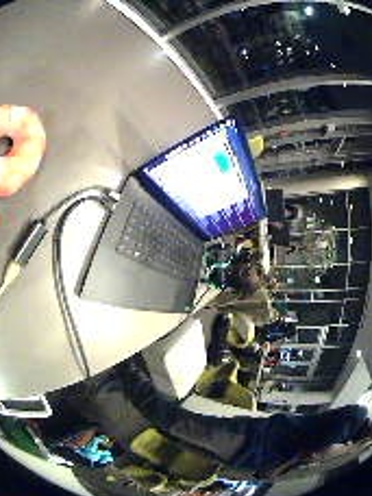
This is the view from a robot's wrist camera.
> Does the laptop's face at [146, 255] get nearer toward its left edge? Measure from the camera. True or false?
True
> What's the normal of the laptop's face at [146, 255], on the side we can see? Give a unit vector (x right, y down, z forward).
(0.84, 0.03, -0.55)
